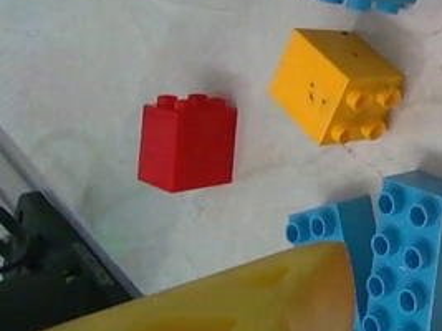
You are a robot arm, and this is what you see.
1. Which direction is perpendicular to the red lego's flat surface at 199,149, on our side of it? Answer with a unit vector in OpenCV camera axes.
x=0.54, y=0.23, z=-0.81
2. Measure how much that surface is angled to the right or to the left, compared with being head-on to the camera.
32 degrees right
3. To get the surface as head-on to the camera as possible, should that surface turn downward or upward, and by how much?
Turn it 14 degrees up
